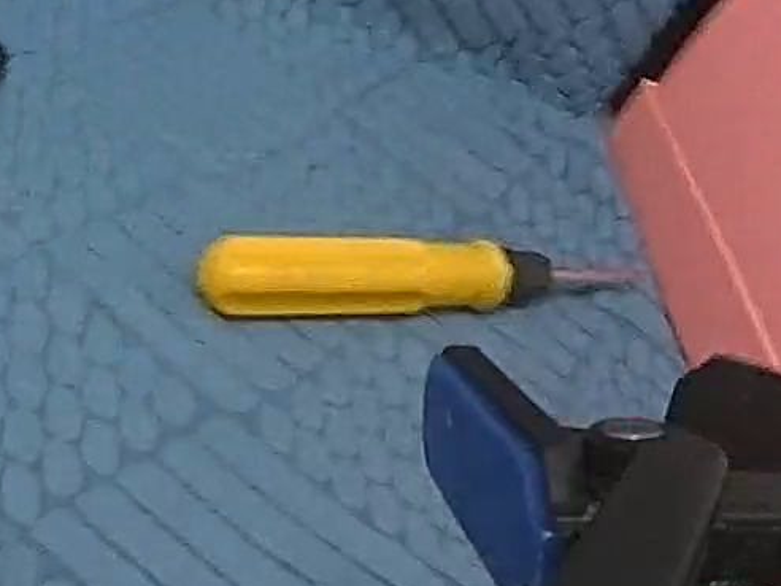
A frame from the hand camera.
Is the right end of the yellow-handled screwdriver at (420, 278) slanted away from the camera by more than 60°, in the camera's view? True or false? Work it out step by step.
Ends: right (643, 277); left (195, 275)
Axis, left to right (right, down, forward): x=0.76, y=0.00, z=0.65
Result: false
